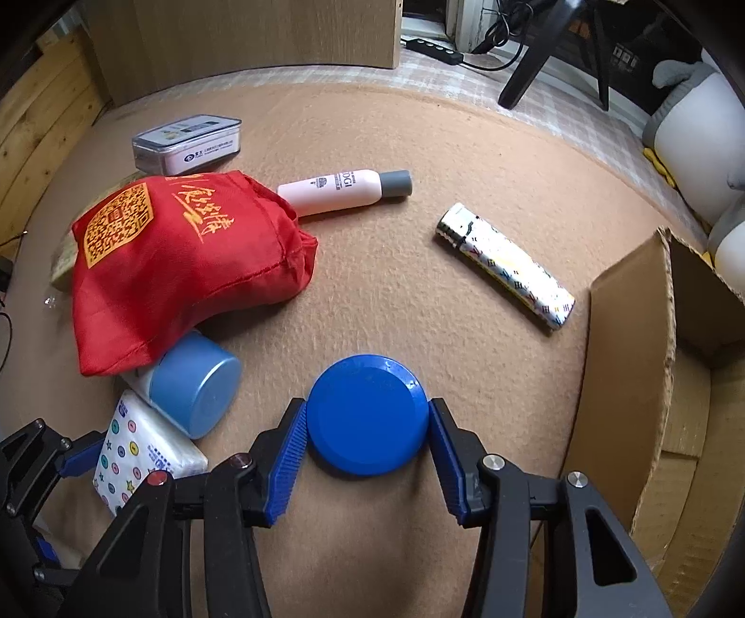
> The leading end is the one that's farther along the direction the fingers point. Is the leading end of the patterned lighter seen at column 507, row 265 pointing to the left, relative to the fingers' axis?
Yes
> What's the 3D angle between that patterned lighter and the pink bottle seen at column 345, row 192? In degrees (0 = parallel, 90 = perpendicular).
57°
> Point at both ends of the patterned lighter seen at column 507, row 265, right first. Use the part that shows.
column 566, row 321 and column 443, row 214
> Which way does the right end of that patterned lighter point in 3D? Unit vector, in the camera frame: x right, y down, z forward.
(0.71, 0.65, -0.25)
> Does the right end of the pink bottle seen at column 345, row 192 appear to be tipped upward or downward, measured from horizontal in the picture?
Upward
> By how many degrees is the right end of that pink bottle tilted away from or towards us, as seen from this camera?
Away from us by 5°
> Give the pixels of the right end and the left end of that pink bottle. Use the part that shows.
column 412, row 183 and column 279, row 205
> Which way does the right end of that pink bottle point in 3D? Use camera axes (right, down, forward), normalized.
(0.98, -0.19, 0.10)
